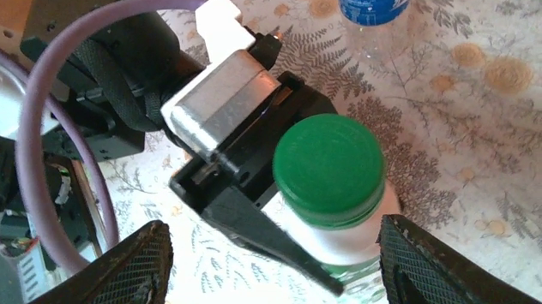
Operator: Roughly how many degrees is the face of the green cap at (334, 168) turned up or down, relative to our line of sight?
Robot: up by 18 degrees
